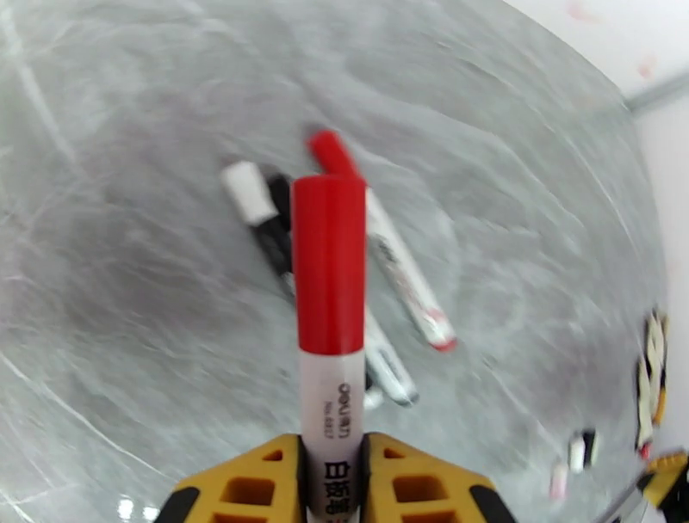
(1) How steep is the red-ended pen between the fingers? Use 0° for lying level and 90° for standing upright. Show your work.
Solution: Ends: lower (x=329, y=522); upper (x=330, y=174)
Axis, upper to lower (right, down, forward): x=-0.01, y=1.00, z=0.05
Up: x=0.36, y=-0.15, z=-0.92
Result: 11°
